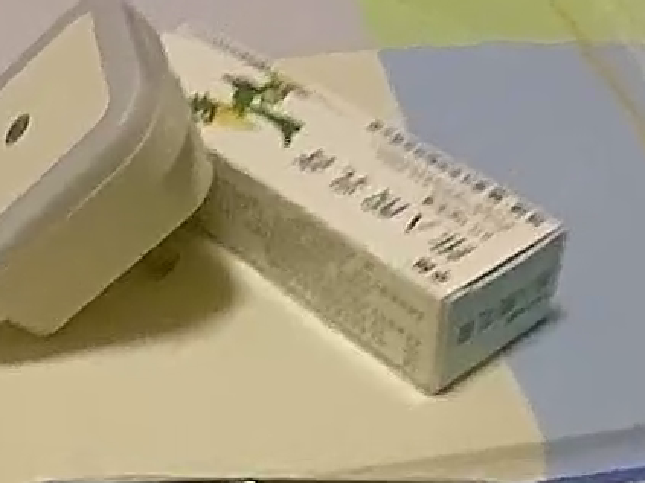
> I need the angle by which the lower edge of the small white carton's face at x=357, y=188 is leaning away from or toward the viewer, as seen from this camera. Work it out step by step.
Normal (right, down, forward): [0.05, -0.79, -0.61]
Result: 55 degrees toward
